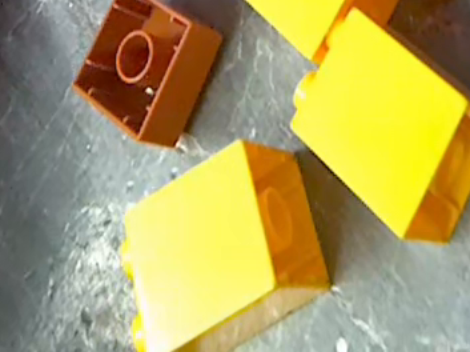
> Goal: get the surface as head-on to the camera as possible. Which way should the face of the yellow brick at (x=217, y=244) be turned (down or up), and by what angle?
Turn it 3 degrees down.
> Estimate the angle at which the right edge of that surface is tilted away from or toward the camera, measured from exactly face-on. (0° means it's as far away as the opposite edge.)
31 degrees toward the camera.
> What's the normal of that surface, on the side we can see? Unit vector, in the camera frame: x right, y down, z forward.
(-0.50, -0.08, -0.86)
